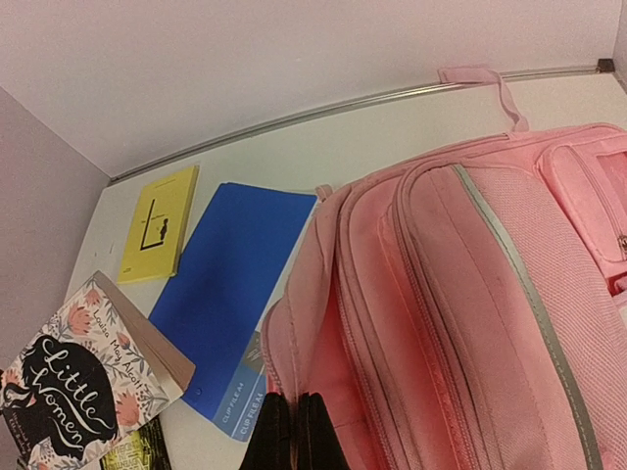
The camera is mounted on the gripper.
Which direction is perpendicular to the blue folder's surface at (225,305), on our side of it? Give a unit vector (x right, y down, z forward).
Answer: (-0.39, -0.46, -0.79)
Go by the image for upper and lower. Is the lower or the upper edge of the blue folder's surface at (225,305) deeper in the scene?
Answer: Upper.
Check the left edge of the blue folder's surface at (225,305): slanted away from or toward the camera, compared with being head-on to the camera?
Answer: Away.
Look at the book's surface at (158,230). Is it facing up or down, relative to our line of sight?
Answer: Up.
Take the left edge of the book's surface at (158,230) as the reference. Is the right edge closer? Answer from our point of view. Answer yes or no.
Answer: Yes.
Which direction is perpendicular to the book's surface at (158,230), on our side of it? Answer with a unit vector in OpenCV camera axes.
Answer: (-0.38, -0.45, -0.81)
